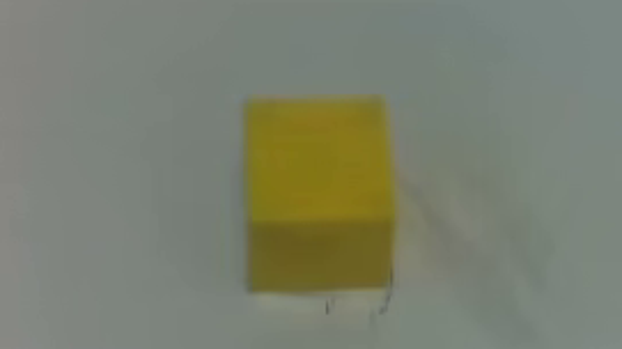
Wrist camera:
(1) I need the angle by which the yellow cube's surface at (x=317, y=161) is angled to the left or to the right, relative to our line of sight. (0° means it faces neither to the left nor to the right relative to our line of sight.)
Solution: 2 degrees right
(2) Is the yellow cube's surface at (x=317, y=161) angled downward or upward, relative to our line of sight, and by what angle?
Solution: 33 degrees up
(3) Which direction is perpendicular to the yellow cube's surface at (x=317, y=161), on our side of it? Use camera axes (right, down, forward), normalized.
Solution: [0.02, -0.54, -0.84]
